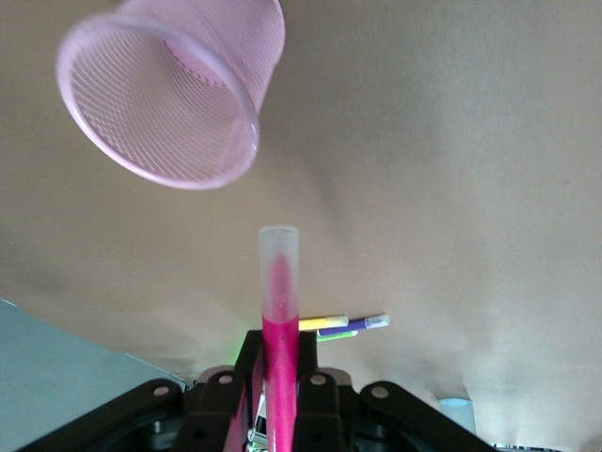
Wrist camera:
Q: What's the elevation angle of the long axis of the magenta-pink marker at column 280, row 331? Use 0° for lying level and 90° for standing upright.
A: 42 degrees
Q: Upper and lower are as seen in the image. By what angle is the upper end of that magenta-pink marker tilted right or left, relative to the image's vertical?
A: 0 degrees
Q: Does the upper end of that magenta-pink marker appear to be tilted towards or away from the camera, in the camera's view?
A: towards the camera
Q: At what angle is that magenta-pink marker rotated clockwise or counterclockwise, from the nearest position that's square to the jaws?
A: 2 degrees clockwise
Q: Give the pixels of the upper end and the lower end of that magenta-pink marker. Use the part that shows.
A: column 280, row 226 and column 281, row 451
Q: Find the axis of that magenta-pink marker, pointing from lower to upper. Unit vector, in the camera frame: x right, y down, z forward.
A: x=0.01, y=-0.98, z=-0.20
